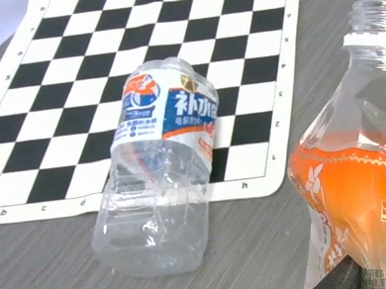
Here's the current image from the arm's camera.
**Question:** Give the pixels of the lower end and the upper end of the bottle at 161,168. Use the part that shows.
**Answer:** 148,276 and 175,57

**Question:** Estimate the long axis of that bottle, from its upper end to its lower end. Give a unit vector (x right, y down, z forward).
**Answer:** (-0.10, 0.85, -0.52)

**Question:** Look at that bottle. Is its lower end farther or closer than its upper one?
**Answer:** closer

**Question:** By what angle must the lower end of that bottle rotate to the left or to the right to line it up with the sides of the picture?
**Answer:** turn it 7° to the right

